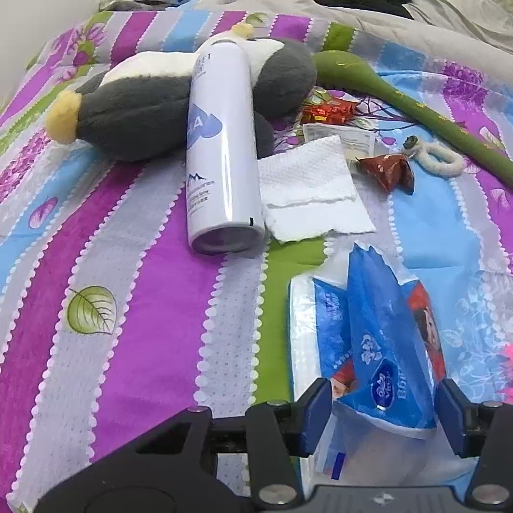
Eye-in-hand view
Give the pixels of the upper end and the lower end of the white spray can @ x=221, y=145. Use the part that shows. x=220, y=39 and x=233, y=252
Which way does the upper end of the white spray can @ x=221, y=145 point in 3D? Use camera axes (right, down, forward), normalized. x=-0.17, y=-0.93, z=0.33
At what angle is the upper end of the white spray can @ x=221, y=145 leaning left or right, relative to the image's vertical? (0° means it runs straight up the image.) left by 3 deg
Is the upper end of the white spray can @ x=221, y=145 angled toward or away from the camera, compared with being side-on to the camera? away
